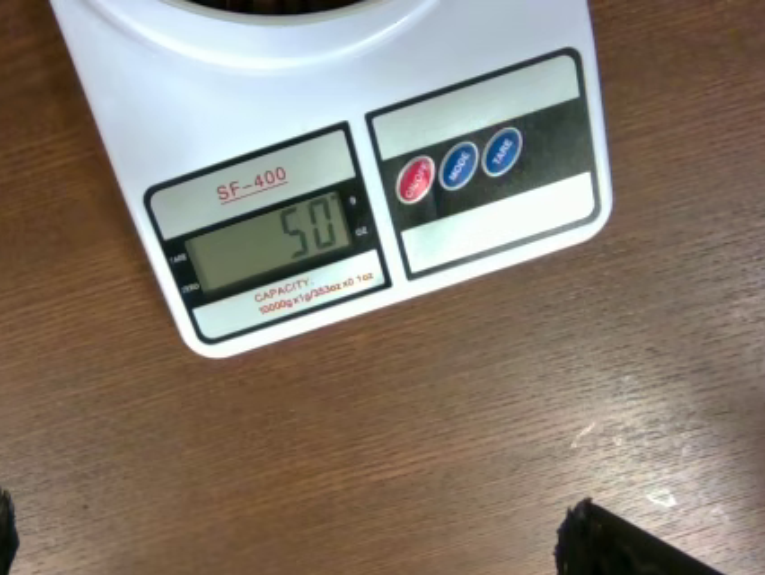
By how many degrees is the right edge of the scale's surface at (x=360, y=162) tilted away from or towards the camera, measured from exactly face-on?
9 degrees away.
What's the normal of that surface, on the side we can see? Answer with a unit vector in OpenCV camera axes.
x=0.20, y=0.25, z=-0.95
